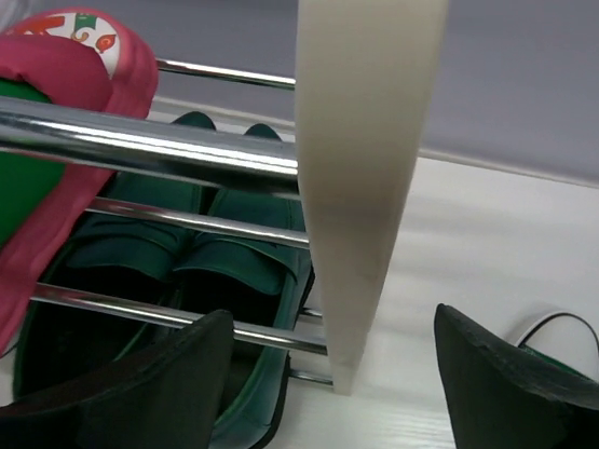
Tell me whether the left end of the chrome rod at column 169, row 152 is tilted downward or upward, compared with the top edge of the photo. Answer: Up
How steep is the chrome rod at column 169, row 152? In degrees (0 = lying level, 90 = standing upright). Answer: 0°
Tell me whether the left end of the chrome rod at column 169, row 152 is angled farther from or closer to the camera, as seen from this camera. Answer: Farther
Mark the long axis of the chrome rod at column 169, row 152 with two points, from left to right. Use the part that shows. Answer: column 0, row 125 and column 301, row 173
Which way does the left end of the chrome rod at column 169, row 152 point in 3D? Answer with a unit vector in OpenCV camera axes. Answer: x=-0.97, y=-0.16, z=0.17
